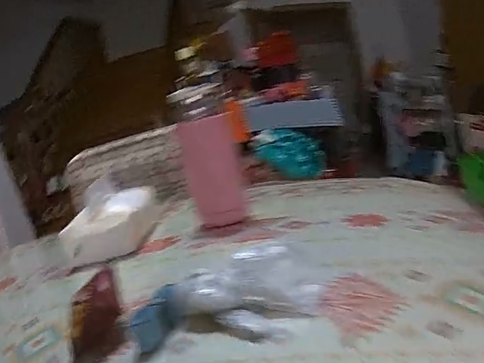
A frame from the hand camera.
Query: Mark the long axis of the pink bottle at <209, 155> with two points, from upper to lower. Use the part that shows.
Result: <192, 86> and <226, 225>
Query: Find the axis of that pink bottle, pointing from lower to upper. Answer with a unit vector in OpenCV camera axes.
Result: (-0.18, -0.97, -0.17)
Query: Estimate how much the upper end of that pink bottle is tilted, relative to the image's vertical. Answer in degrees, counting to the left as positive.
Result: 14
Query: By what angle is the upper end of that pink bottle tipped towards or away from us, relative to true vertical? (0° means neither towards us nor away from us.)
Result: Away from us by 1 degree
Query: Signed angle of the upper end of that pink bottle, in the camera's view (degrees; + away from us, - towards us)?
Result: -6
